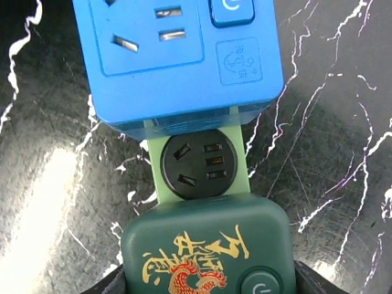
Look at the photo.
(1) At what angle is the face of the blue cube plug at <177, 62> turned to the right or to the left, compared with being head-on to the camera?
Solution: Left by 7°.
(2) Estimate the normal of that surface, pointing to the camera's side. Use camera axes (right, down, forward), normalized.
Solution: (-0.08, -0.03, -1.00)
